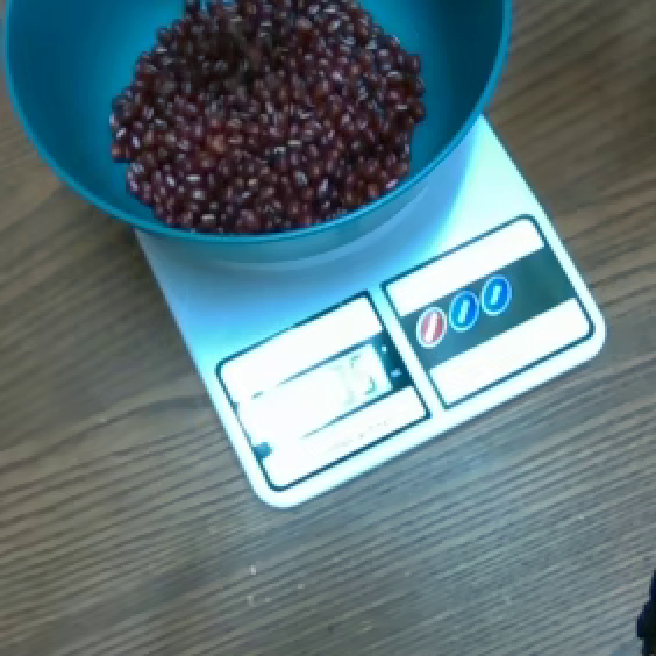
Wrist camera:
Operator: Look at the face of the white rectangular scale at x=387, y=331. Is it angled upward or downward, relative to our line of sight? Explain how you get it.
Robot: Normal (right, down, forward): (0.00, -0.18, -0.98)
Result: upward
